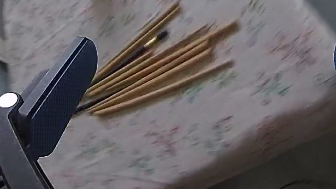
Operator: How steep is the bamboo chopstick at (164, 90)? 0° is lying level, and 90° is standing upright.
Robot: 1 deg
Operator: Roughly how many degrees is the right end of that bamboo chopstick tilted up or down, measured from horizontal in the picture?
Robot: 22 deg up
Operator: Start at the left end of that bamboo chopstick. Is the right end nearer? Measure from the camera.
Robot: yep
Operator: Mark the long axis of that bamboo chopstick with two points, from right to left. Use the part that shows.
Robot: (232, 60) and (95, 115)
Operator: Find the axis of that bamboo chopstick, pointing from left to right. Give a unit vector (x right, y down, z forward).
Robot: (0.81, -0.34, -0.47)
